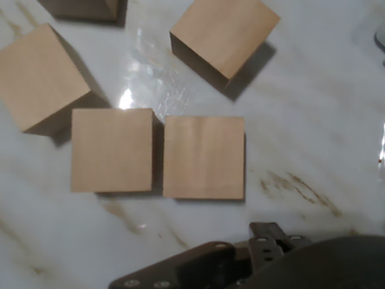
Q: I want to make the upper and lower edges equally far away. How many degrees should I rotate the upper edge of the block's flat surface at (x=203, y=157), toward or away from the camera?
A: 0°
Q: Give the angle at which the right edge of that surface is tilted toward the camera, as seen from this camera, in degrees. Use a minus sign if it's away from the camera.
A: -1
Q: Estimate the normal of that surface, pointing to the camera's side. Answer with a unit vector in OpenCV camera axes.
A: x=0.00, y=-0.03, z=-1.00
